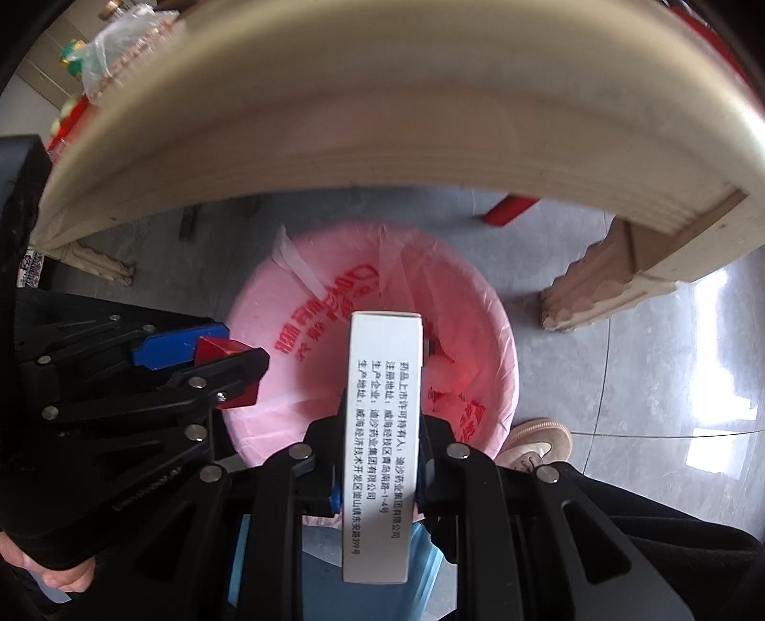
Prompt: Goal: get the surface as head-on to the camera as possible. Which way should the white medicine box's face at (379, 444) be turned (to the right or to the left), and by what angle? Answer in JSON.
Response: {"turn": "left", "degrees": 3}

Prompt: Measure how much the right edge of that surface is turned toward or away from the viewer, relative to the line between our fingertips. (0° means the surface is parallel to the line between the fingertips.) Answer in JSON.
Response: {"direction": "away", "degrees": 2}

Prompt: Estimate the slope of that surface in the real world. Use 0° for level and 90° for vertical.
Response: 15 deg

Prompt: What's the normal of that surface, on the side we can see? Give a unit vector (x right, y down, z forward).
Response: [0.06, -0.25, -0.97]

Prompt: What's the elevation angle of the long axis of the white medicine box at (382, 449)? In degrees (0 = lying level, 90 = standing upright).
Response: 3 deg

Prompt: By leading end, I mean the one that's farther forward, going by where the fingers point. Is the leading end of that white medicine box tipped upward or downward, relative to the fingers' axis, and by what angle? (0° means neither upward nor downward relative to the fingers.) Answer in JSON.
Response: {"direction": "up", "degrees": 63}

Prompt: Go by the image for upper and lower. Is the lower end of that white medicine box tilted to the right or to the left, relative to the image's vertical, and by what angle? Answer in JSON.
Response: {"direction": "left", "degrees": 3}

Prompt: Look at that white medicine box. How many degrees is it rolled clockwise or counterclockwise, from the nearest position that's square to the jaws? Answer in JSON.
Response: {"direction": "CW", "degrees": 3}

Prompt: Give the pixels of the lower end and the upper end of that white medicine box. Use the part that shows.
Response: (373, 584) and (389, 311)

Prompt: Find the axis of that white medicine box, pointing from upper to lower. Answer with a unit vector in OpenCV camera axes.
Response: [-0.05, 0.97, -0.25]

